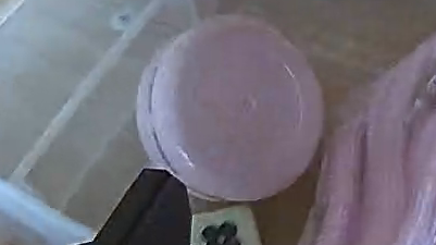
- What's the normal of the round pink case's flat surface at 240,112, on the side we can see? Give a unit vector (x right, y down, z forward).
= x=0.39, y=0.06, z=-0.92
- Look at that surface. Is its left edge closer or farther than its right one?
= closer
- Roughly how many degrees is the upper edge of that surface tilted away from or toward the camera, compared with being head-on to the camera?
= 3° toward the camera
